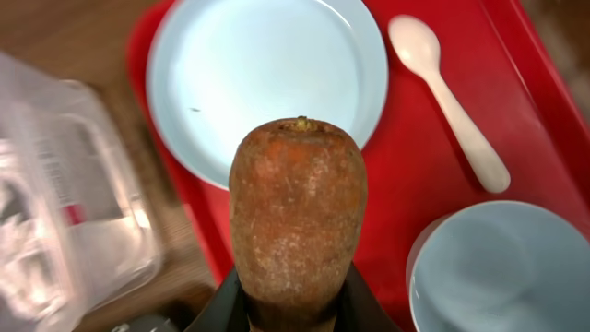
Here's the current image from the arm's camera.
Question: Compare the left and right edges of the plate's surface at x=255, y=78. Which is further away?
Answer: the left edge

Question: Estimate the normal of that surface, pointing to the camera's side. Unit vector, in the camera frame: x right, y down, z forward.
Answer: [-0.07, -0.06, -1.00]

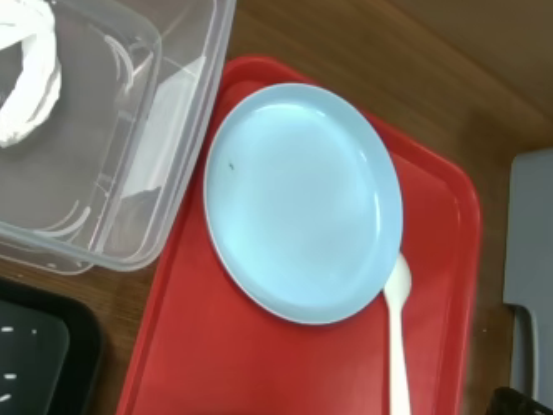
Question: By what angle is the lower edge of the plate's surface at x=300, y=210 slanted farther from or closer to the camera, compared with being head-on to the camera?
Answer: closer to the camera by 11°

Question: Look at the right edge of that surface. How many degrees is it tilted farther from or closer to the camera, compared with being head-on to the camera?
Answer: farther from the camera by 36°

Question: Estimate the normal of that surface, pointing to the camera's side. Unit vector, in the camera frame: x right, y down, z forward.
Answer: [0.54, -0.17, -0.82]

